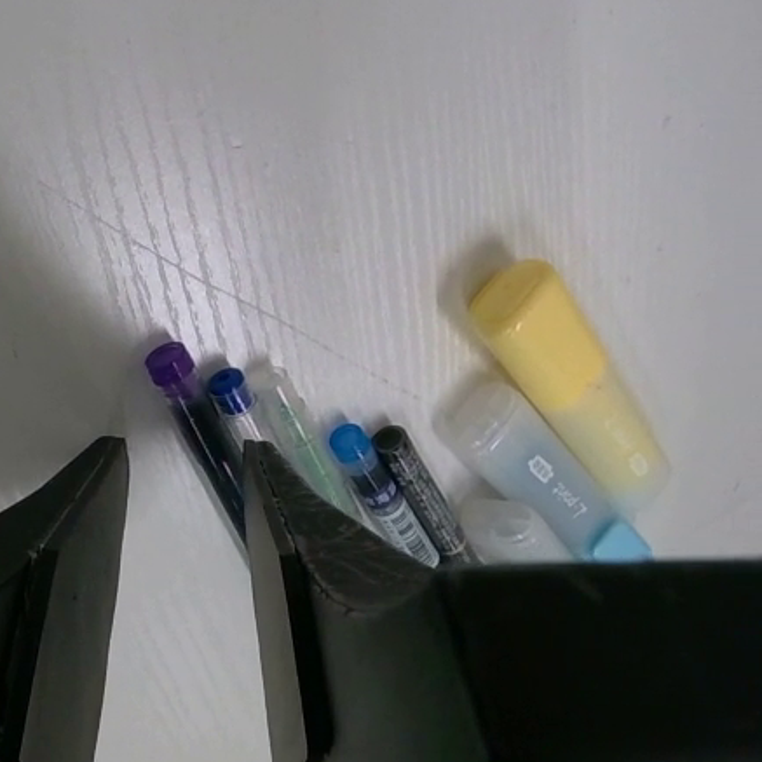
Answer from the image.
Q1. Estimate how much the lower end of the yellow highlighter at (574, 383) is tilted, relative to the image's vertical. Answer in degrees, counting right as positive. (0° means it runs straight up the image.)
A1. 33

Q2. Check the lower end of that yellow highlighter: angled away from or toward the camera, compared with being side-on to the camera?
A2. away

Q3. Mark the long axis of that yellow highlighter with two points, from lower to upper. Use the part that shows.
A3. (654, 505) and (500, 272)

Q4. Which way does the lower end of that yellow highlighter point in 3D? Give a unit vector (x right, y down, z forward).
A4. x=0.49, y=0.52, z=0.69

